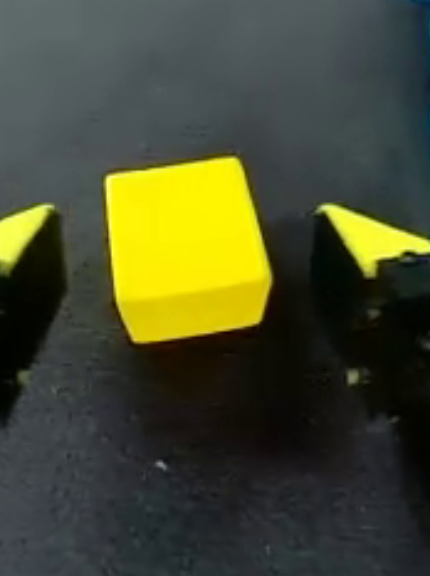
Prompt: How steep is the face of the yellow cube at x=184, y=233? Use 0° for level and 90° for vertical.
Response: 3°.

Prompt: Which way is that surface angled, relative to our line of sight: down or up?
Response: Up.

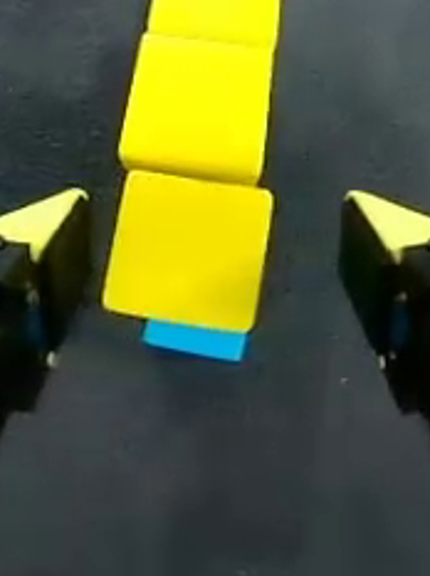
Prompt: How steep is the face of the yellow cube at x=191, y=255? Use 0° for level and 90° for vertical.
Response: 2°.

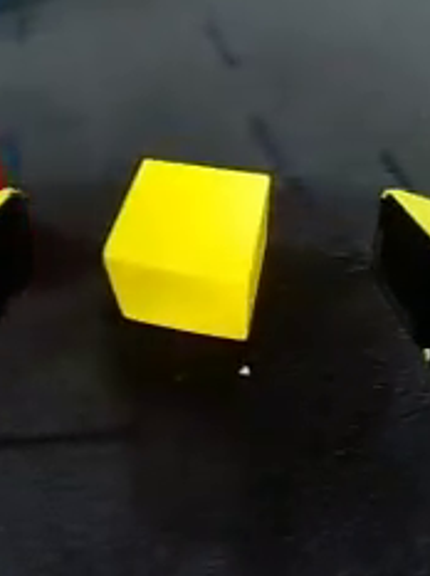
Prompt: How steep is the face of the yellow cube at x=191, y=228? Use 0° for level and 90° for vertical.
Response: 1°.

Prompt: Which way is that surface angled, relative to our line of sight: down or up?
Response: Up.

